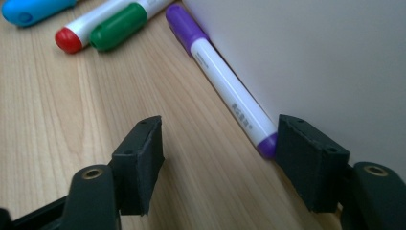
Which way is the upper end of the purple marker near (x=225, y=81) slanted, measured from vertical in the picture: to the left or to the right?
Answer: left
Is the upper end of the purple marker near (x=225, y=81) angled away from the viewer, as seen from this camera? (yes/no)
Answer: yes
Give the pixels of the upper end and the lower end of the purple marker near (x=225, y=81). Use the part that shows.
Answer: (x=170, y=6) and (x=277, y=154)
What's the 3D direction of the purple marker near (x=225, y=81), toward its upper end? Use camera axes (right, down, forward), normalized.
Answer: (-0.48, -0.78, 0.40)
